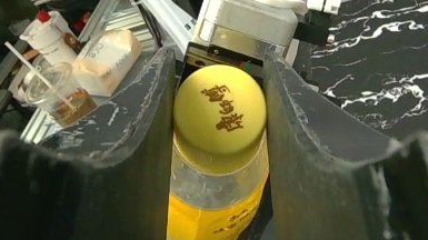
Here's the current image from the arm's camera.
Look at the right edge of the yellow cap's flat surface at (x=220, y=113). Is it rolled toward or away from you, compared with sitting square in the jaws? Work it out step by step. Normal (right, down, forward): (0.12, -0.26, -0.96)
Line between the fingertips: (1.00, 0.00, -0.04)
Result: Away.
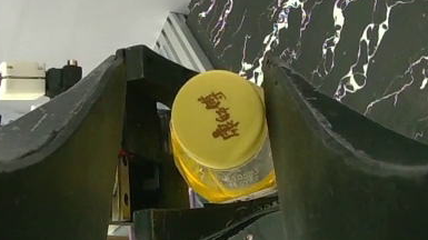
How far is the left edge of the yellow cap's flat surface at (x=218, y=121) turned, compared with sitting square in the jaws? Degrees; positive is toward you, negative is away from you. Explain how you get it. Normal (right, down, forward): (-0.04, -0.21, -0.98)
Line between the fingertips: (1.00, -0.01, 0.02)
Result: -4
